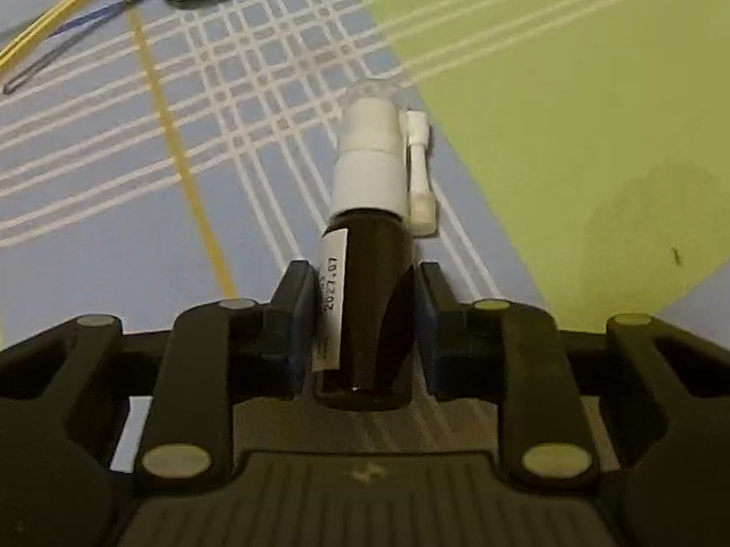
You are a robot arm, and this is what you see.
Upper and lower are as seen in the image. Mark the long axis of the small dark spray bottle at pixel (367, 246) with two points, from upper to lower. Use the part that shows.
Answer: (370, 83) and (364, 409)
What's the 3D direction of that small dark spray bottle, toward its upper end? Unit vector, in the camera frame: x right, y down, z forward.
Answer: x=0.02, y=-0.82, z=0.58
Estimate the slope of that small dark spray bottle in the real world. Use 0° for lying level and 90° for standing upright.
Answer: 19 degrees
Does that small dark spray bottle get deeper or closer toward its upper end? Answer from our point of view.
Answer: deeper
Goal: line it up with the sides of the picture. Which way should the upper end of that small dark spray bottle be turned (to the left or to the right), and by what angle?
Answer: turn it left by 1 degree
